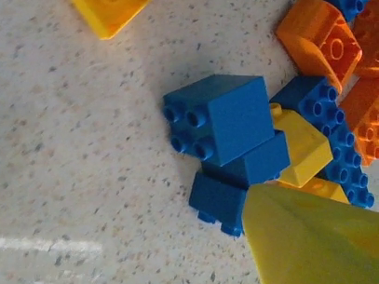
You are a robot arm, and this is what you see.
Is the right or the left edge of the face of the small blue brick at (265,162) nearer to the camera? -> The left edge.
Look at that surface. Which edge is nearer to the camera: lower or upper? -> The upper edge.
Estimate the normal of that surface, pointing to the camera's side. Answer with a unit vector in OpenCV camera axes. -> [0.66, 0.17, -0.73]
